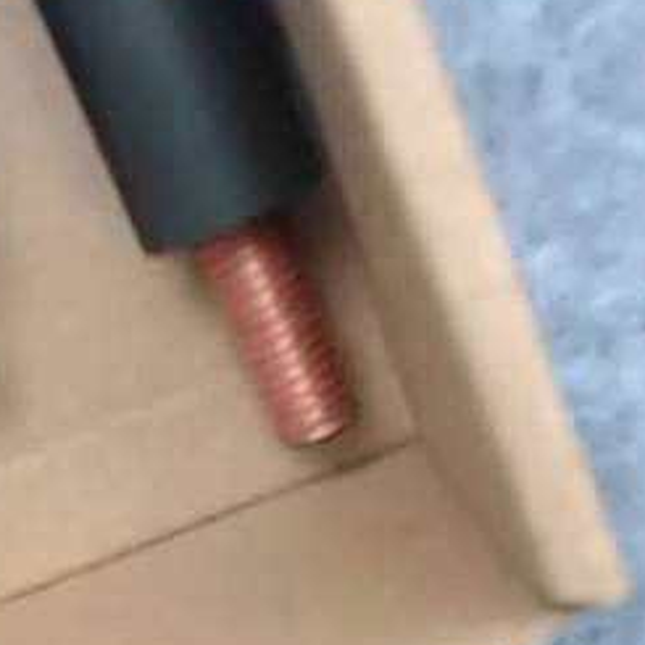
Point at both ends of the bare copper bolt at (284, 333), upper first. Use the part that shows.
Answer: (238, 225) and (328, 438)
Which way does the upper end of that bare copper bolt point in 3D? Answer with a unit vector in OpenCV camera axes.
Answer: x=-0.39, y=-0.91, z=-0.16
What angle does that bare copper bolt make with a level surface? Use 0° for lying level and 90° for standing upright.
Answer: 2 deg
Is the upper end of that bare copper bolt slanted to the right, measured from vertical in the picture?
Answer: No
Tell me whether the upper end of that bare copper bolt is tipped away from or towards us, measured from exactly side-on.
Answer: Towards us
